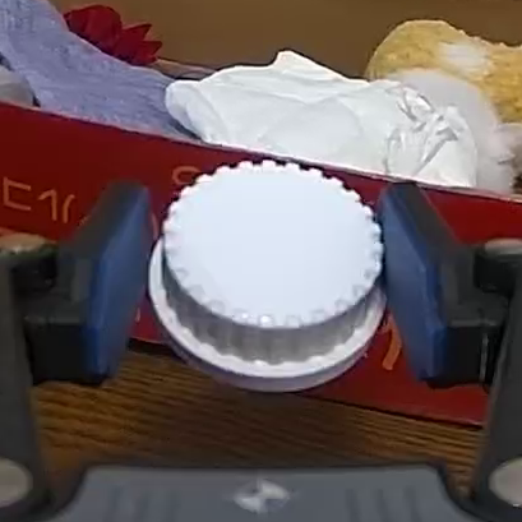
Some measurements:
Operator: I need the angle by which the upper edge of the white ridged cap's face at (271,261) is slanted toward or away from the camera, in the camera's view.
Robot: away by 39 degrees
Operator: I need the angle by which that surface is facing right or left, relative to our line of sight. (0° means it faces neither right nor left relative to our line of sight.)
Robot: right by 5 degrees
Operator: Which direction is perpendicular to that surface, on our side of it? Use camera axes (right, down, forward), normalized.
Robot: [0.07, -0.63, -0.78]
